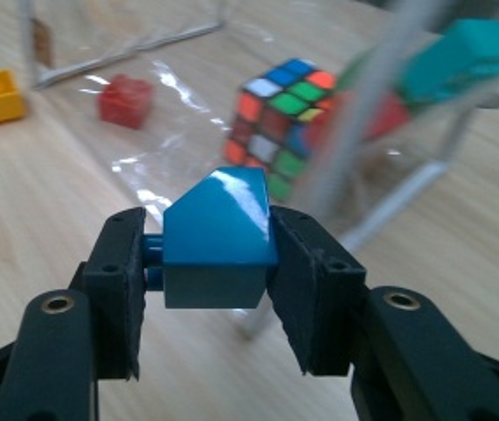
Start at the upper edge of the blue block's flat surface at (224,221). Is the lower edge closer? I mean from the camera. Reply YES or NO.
YES

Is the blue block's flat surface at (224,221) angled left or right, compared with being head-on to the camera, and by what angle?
9° right

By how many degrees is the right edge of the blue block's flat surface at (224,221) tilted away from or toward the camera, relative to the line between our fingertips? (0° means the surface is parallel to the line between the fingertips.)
1° away from the camera

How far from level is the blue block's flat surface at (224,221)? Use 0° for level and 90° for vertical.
12°

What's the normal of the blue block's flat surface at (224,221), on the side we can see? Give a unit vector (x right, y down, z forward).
[0.20, -0.47, -0.86]

